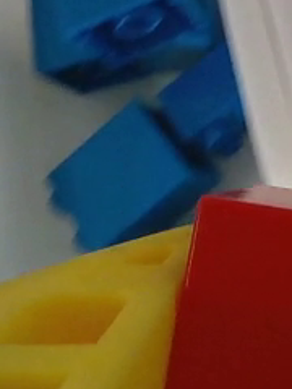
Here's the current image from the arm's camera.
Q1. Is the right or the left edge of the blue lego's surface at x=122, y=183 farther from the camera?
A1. left

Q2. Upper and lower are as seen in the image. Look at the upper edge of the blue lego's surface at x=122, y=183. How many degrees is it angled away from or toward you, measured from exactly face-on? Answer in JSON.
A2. {"direction": "away", "degrees": 4}

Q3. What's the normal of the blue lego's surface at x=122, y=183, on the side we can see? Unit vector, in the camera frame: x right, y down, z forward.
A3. (-0.44, -0.04, -0.90)

